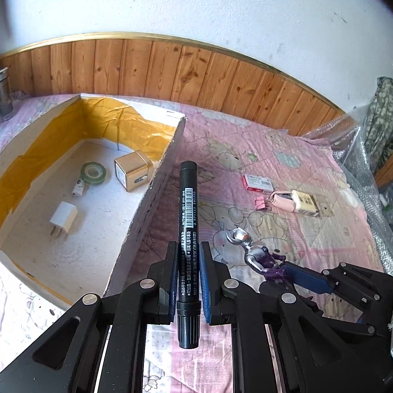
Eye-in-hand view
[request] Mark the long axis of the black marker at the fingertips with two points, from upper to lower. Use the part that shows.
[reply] (188, 161) and (188, 348)
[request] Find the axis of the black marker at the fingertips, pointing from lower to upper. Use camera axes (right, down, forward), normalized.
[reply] [-0.02, -0.92, 0.40]
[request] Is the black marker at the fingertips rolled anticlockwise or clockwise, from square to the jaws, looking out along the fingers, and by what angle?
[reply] 0 degrees.
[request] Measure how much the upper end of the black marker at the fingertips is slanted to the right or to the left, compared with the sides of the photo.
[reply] 0 degrees.
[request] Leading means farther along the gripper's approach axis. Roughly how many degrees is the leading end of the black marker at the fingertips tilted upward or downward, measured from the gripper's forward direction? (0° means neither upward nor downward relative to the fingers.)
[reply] 52 degrees up.
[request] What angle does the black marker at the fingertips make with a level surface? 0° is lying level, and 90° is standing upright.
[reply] 15 degrees.
